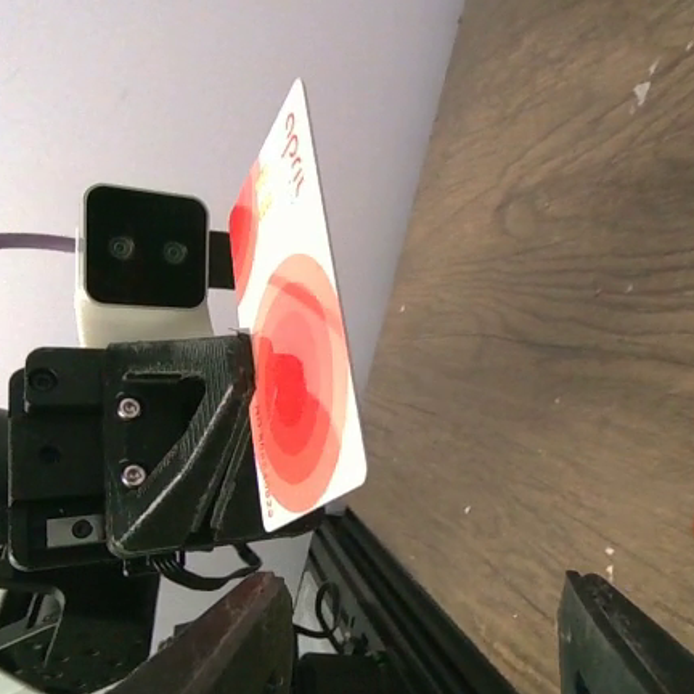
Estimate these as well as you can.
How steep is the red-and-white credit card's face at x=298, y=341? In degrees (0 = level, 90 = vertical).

16 deg

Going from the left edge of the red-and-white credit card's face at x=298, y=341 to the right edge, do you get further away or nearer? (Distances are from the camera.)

nearer

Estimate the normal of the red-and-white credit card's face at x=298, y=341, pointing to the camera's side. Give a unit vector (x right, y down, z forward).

[-0.89, -0.03, -0.46]

